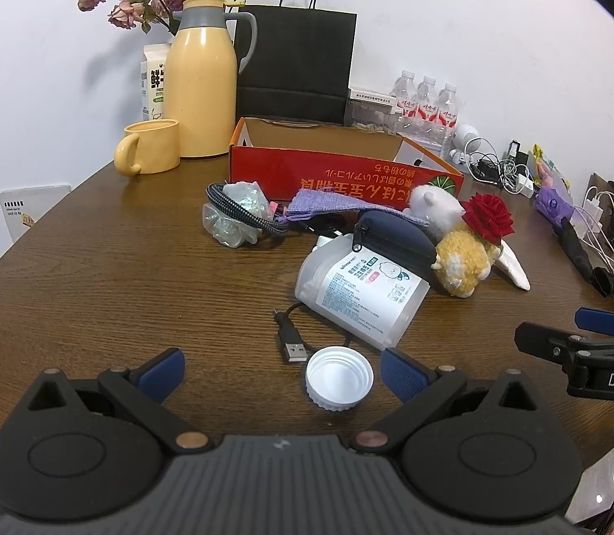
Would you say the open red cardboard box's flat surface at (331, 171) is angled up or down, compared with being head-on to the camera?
Down

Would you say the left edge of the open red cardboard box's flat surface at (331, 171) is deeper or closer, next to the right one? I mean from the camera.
Closer

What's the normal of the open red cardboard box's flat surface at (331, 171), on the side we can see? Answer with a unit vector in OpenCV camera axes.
x=0.11, y=0.63, z=-0.77

